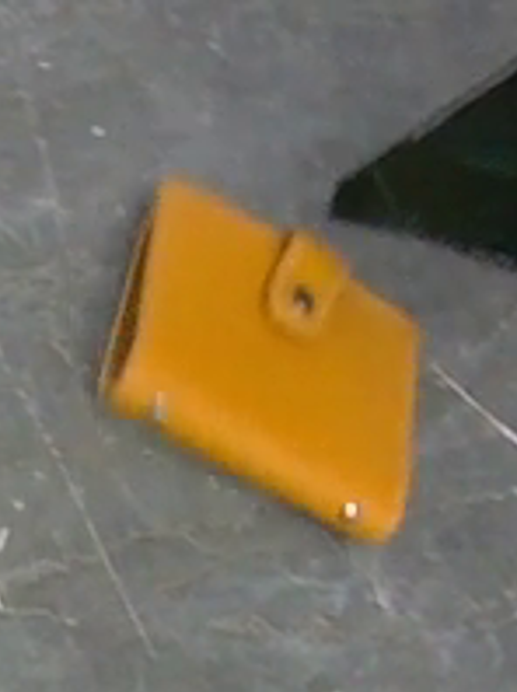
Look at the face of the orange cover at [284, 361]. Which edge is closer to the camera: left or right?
left
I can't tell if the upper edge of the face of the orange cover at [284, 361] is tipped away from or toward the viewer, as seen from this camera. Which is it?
away
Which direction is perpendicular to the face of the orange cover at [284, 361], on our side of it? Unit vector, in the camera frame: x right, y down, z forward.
(0.65, -0.43, -0.62)
